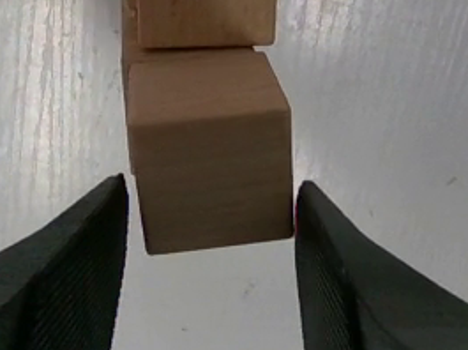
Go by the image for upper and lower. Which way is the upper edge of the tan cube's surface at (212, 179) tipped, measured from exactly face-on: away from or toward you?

Toward

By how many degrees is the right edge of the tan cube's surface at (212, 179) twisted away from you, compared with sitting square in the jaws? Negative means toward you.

7

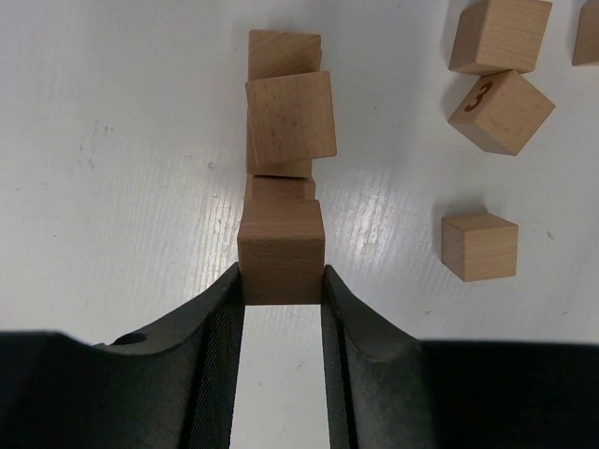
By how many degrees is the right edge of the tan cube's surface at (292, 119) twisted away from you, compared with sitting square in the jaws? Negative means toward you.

2

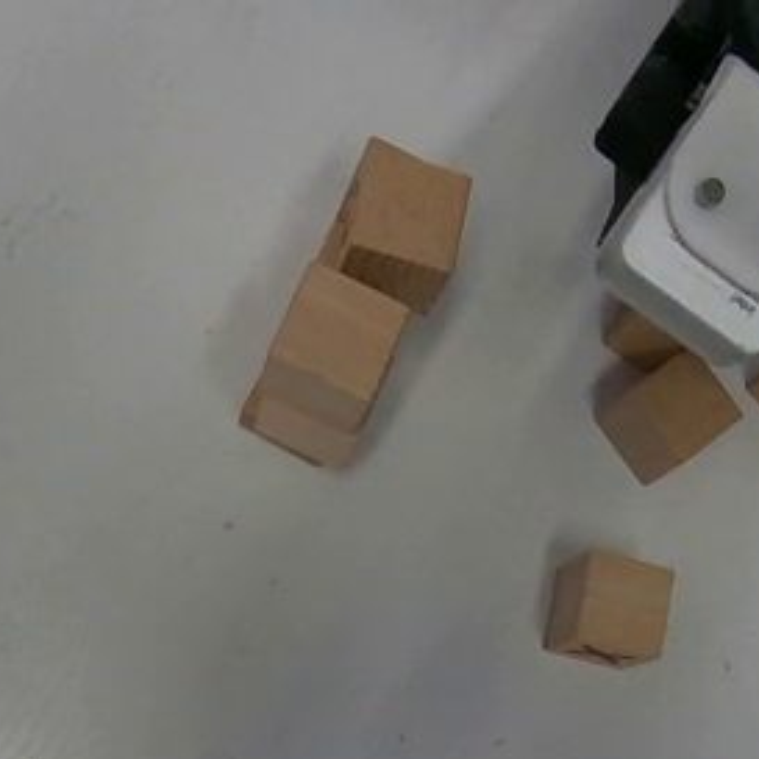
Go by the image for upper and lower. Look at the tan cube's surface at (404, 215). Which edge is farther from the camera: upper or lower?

Upper

